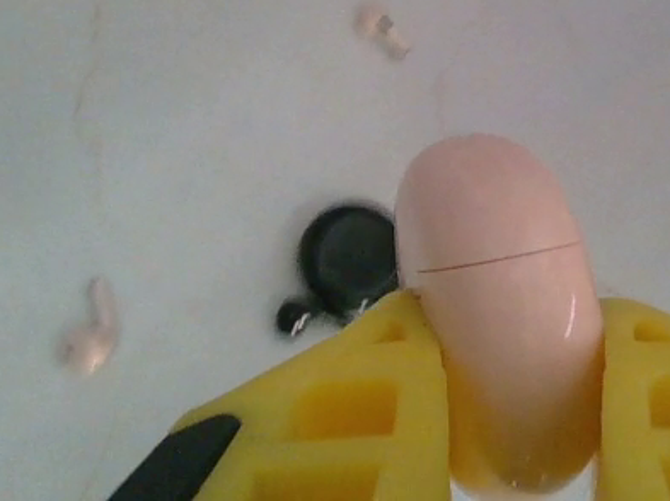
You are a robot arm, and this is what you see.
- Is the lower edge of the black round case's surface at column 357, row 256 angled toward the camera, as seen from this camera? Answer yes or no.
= Yes
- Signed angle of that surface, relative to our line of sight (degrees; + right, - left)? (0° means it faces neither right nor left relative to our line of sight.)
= 15
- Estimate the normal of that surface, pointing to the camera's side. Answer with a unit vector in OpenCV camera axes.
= x=0.23, y=-0.22, z=-0.95
